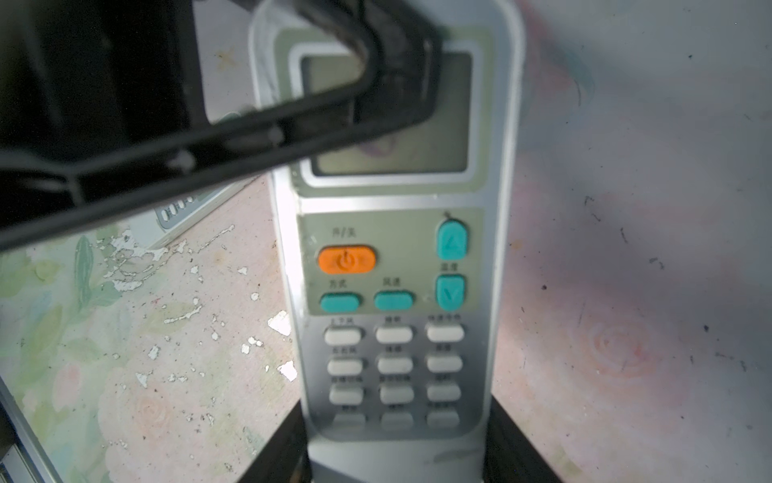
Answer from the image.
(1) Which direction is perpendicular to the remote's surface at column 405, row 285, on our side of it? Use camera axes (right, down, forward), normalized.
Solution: [-0.03, 0.22, -0.97]
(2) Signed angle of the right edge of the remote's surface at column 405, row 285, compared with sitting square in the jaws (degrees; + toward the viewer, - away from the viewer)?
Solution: 1
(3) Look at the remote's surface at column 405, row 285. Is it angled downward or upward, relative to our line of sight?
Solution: Down.
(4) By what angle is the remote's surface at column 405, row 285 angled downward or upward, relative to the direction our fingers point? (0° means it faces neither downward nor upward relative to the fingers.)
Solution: 12 degrees up.
